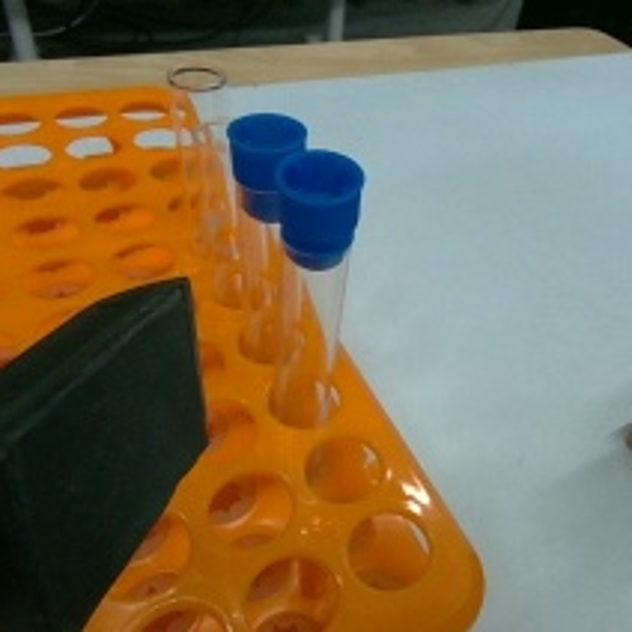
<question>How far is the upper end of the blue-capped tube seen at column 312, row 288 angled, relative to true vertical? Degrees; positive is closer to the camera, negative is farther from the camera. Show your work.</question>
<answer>Ends: upper column 325, row 150; lower column 299, row 427
Axis, lower to upper (right, down, forward): (0.06, -0.65, -0.76)
Up: (0.06, -0.71, -0.71)
Result: 5</answer>
